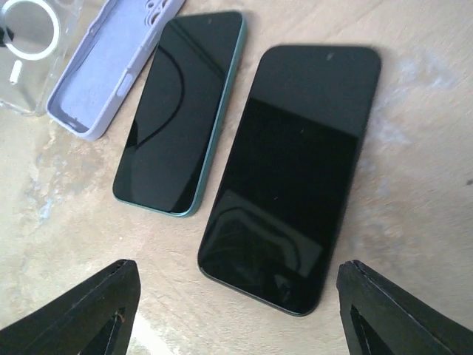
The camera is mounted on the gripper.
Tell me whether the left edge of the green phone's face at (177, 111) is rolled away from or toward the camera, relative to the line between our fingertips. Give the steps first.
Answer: Normal (right, down, forward): (-0.39, -0.24, -0.89)
Line between the fingertips: (1.00, 0.00, -0.01)
Result: away
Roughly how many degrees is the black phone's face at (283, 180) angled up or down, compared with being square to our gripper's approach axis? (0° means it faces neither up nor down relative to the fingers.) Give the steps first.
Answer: Normal (right, down, forward): (-0.37, -0.23, -0.90)
Fingers: (0.01, -0.44, 0.90)
Result: 40 degrees up
